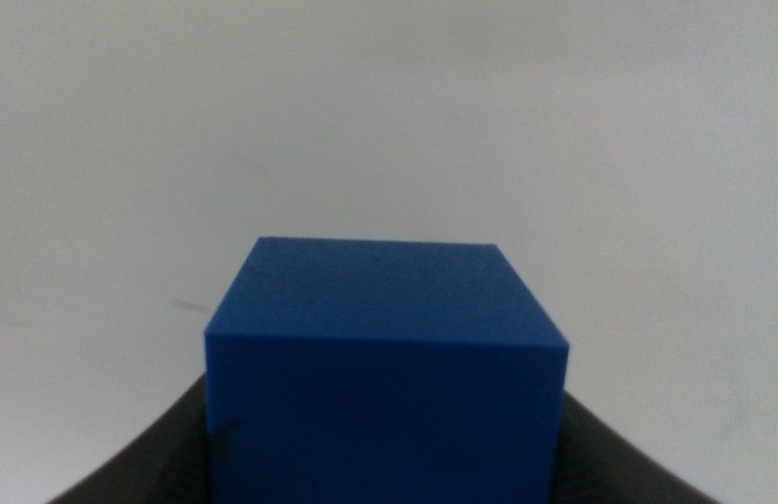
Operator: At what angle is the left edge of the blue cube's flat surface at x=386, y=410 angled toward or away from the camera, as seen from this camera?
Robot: 4 degrees toward
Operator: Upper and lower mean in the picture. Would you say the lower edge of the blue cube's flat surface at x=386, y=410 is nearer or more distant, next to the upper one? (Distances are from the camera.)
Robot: more distant
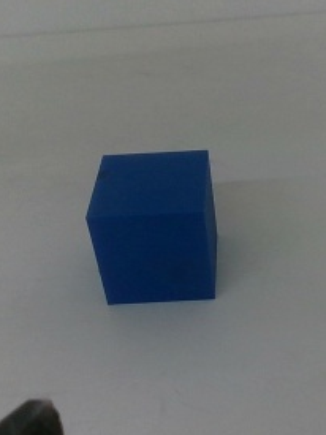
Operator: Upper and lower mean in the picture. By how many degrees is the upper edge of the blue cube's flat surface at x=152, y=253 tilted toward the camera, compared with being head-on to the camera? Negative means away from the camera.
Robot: 41
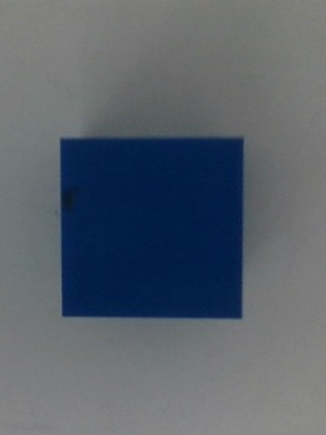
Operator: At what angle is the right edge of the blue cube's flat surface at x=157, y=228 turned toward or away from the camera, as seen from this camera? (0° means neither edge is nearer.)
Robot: 2 degrees away
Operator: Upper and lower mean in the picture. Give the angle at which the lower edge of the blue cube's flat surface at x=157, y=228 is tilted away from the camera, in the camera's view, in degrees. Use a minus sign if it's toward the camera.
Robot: 5
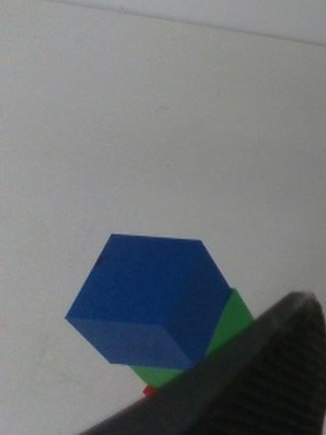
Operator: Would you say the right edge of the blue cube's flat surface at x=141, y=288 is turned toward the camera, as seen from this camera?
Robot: yep
